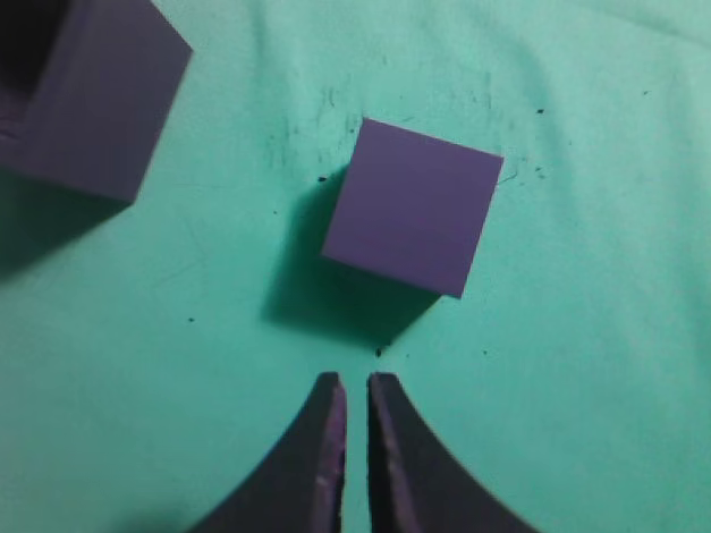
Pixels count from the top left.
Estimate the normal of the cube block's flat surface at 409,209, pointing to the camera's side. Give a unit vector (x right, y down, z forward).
x=-0.08, y=-0.04, z=-1.00
